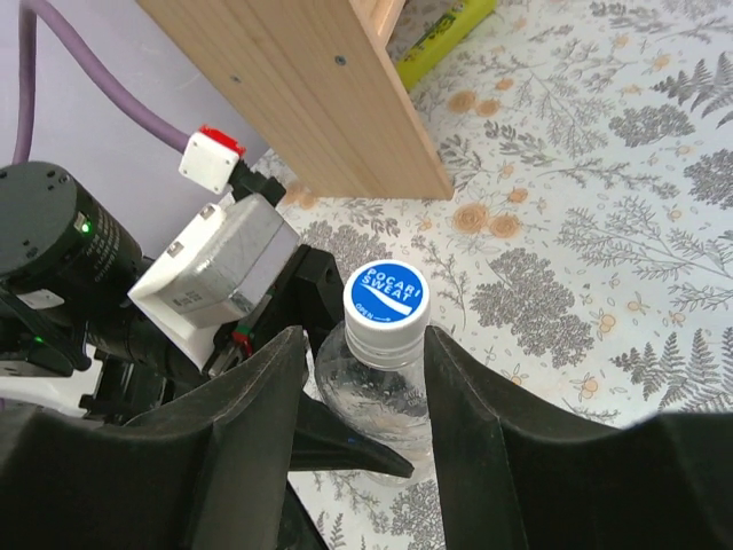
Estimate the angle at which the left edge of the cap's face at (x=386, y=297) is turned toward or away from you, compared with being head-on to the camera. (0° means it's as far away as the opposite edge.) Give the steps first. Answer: Normal (right, down, forward): x=-0.05, y=-0.57, z=-0.82
Result: Away from me by 1 degree.
